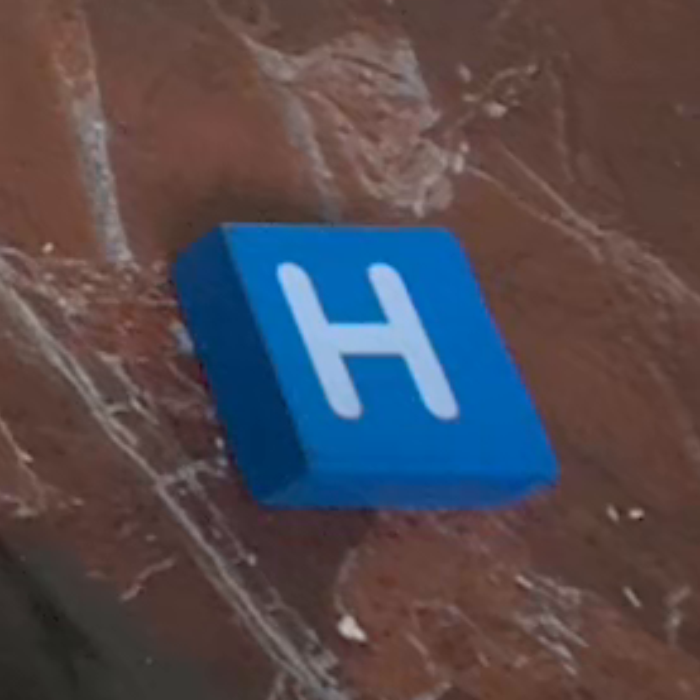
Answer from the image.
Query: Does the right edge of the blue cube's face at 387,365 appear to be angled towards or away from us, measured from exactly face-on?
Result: Away from us.
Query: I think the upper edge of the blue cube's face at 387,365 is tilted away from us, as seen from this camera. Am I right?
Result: Yep.
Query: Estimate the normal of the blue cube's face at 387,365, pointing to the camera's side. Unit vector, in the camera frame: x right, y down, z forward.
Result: x=0.48, y=-0.35, z=-0.80
